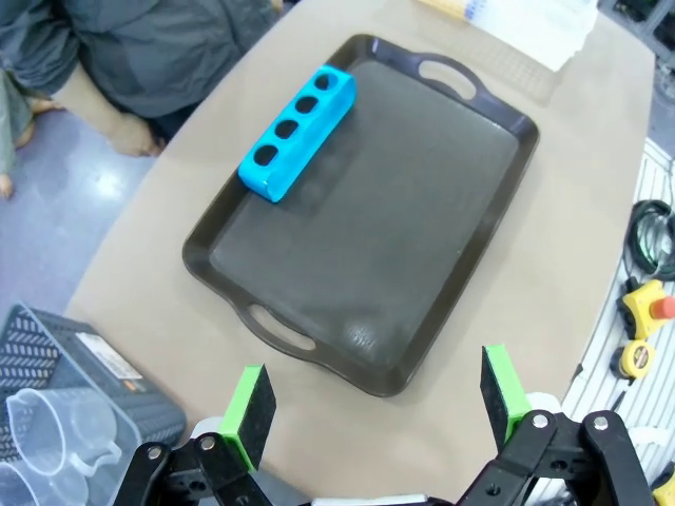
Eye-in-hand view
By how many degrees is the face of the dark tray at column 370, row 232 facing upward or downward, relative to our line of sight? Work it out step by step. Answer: Normal (right, down, forward): x=-0.04, y=-0.23, z=-0.97
Result: up by 16°
